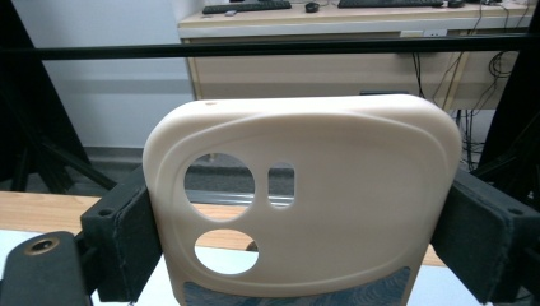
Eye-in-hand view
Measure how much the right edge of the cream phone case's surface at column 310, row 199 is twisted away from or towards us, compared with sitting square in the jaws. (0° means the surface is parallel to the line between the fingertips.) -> 0 deg
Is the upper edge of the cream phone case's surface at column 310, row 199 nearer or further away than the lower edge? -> Nearer
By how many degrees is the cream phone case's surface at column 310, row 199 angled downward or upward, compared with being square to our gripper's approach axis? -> 4 deg down
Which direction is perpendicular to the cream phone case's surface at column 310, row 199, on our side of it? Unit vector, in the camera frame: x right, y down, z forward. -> x=0.00, y=0.37, z=-0.93
